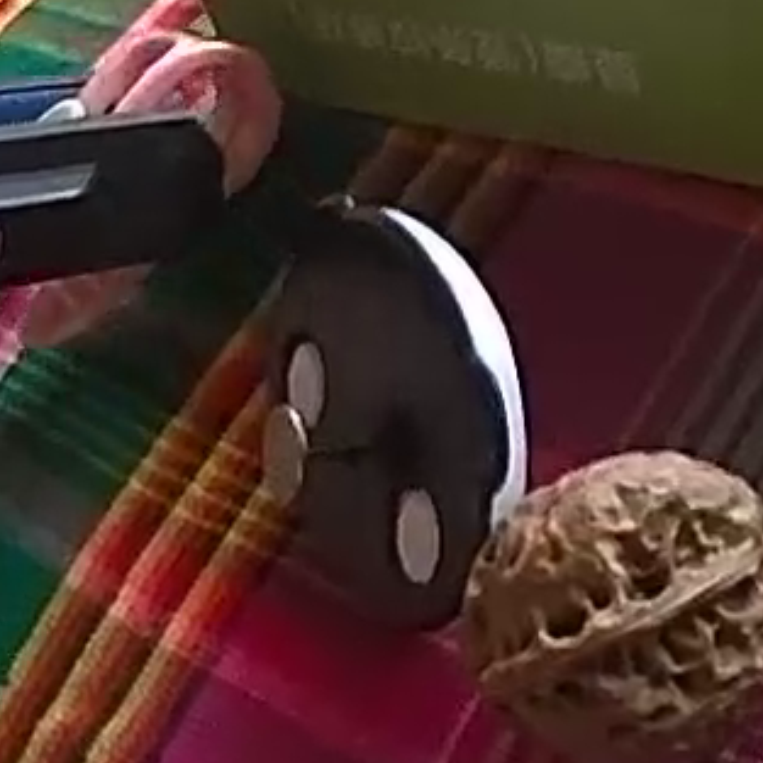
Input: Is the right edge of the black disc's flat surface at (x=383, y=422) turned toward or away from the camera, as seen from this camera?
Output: toward the camera
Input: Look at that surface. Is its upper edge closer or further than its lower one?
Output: closer
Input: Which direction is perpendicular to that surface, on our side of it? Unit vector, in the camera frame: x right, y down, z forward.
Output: (-0.84, 0.08, -0.54)
